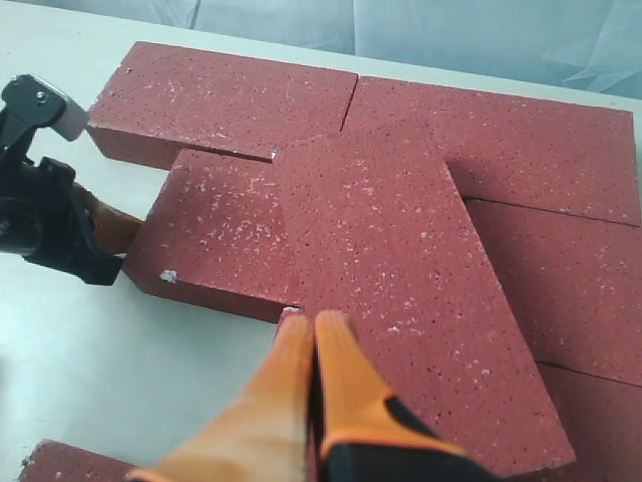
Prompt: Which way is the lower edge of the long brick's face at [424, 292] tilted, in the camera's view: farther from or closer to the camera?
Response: Closer to the camera

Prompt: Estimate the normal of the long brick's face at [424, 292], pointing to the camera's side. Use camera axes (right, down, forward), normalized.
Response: [-0.07, -0.50, -0.86]

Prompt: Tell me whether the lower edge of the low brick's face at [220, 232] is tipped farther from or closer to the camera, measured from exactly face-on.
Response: Closer to the camera

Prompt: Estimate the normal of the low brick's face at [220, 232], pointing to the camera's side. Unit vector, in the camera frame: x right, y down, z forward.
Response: [-0.06, -0.50, -0.87]

